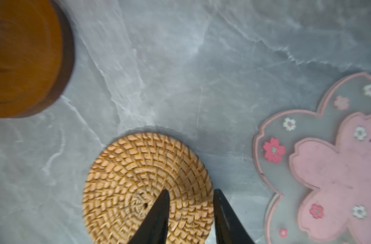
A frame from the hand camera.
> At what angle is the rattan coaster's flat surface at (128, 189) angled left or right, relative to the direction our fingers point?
left by 3°
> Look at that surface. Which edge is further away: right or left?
left
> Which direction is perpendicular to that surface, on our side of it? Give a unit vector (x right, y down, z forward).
x=-0.10, y=0.01, z=-1.00
